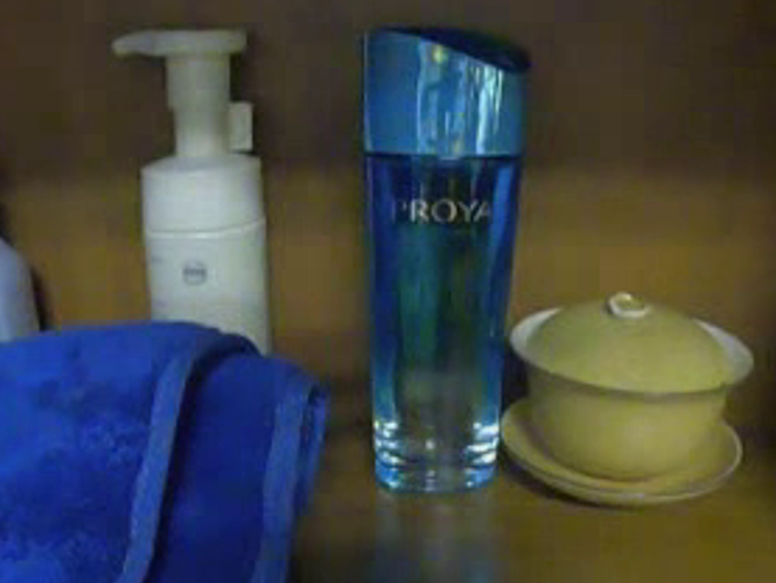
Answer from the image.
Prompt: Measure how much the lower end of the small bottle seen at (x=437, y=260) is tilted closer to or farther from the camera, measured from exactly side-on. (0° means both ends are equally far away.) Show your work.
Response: Ends: lower (x=437, y=492); upper (x=441, y=29)
Axis, upper to lower (right, down, forward): (0.02, 0.95, 0.31)
Result: 17° farther

